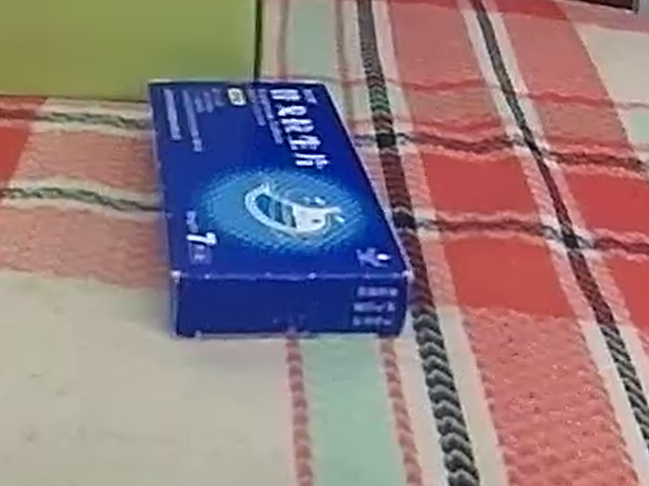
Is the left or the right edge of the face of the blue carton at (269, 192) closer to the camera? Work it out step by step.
Normal (right, down, forward): x=0.11, y=-0.85, z=-0.52
Result: left

